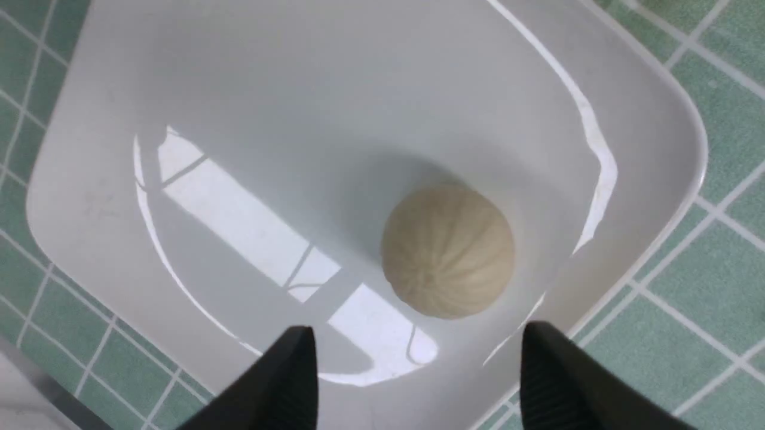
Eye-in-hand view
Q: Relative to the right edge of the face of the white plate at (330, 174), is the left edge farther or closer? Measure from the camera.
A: farther
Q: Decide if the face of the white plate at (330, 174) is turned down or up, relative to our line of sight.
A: down
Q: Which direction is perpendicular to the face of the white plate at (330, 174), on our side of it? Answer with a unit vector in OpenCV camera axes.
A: [-0.35, 0.24, -0.90]
